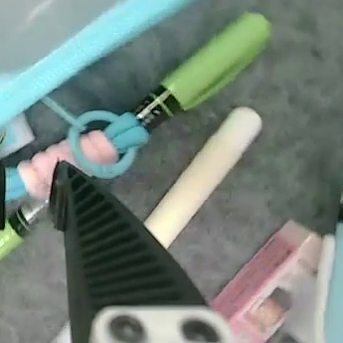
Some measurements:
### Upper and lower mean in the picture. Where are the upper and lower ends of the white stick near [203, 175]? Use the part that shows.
[255, 111] and [153, 237]

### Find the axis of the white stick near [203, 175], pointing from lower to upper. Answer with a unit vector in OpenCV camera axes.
x=0.62, y=-0.79, z=0.02

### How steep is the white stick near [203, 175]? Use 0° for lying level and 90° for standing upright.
3 degrees

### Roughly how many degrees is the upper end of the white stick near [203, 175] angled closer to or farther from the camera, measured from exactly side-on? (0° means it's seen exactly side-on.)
3 degrees farther

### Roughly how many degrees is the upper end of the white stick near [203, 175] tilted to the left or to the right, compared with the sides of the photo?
39 degrees right

